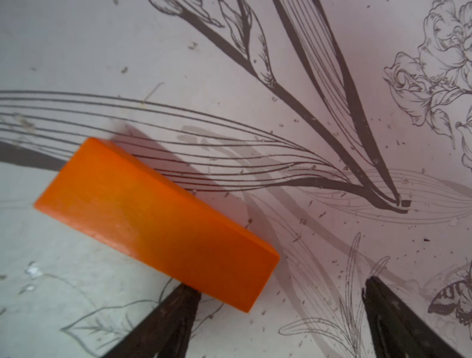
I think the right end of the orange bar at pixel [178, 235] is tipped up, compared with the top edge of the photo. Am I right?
no

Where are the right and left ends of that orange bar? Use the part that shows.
[269, 283] and [55, 169]

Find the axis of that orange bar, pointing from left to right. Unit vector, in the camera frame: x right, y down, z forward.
(0.83, 0.54, 0.12)

